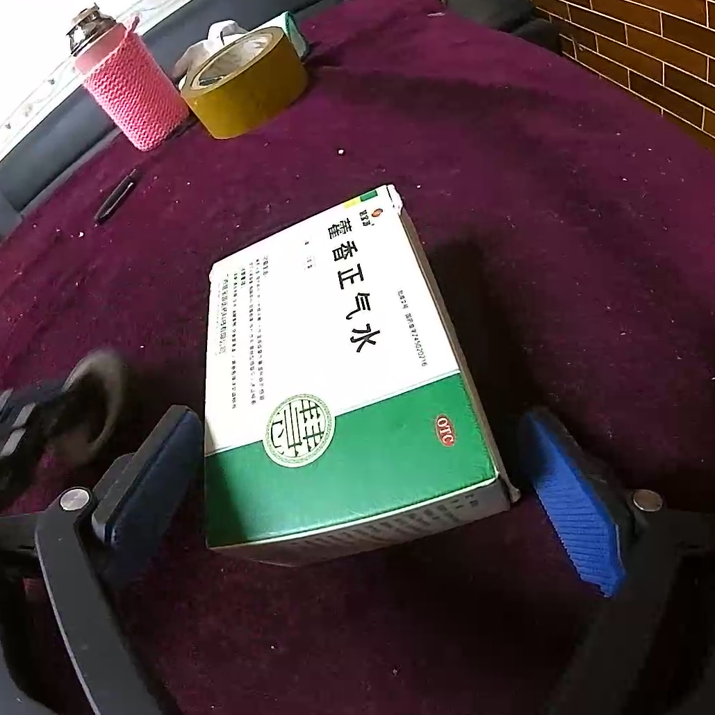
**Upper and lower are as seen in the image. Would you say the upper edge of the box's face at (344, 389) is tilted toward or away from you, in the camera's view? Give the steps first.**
Normal (right, down, forward): [-0.35, -0.46, -0.81]
Result: away from me

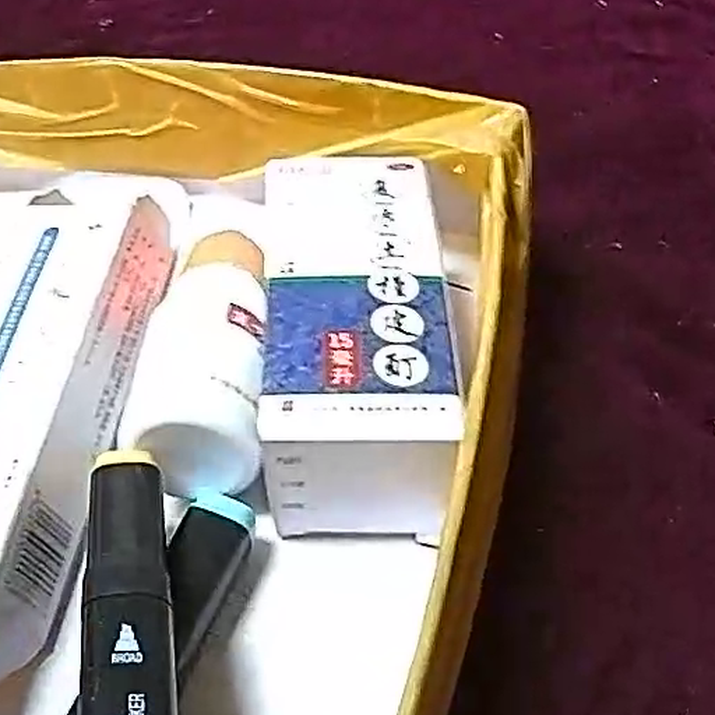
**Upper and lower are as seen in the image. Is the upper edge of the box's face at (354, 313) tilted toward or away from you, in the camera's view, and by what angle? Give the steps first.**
Normal (right, down, forward): [-0.03, -0.64, -0.77]
Result: 43 deg away from me

